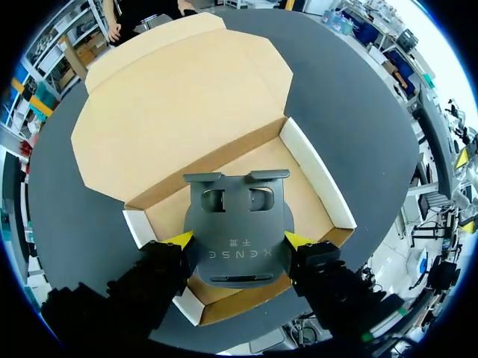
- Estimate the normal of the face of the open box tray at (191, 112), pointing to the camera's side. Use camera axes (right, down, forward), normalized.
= [0.22, 0.10, -0.97]
